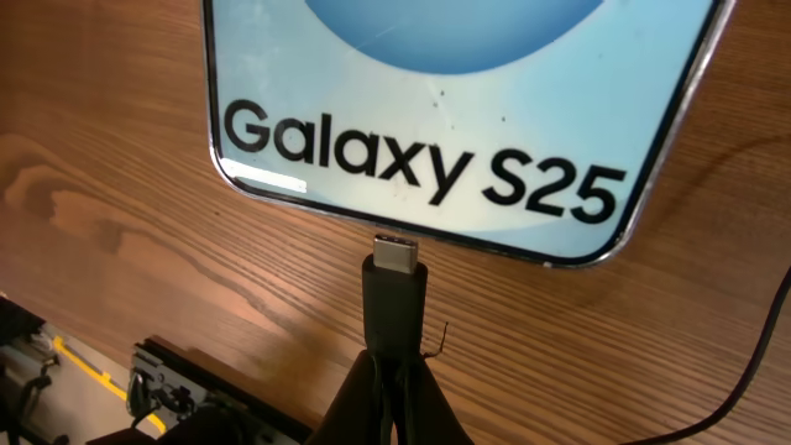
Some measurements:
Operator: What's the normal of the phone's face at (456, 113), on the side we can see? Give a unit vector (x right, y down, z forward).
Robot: x=-0.20, y=0.30, z=-0.93
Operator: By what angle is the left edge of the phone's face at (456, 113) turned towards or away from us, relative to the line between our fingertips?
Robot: Away by 12 degrees
